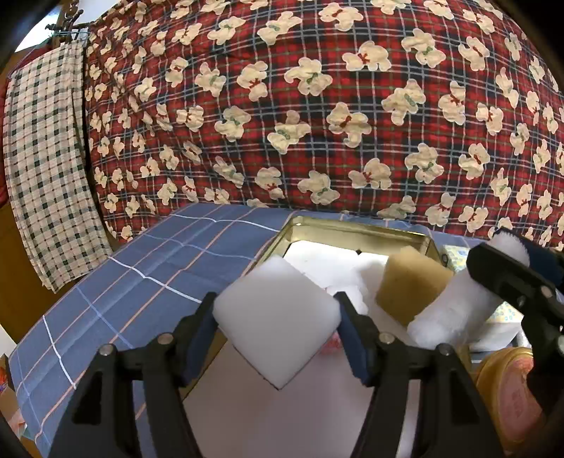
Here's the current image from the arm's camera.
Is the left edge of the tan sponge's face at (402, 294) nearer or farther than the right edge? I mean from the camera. Farther.
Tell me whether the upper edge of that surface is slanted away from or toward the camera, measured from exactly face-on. Toward.
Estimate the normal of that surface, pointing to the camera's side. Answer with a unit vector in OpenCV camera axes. (-0.89, 0.18, -0.43)
